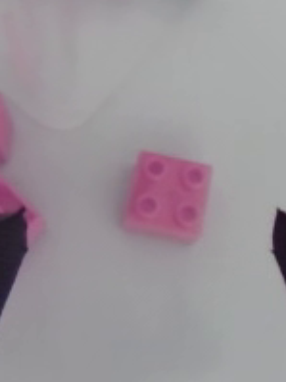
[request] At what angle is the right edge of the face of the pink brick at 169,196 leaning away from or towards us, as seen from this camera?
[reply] 6 deg away
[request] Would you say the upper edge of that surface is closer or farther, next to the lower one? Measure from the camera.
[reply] Farther
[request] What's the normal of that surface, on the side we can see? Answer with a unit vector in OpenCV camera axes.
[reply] [0.05, -0.26, -0.97]
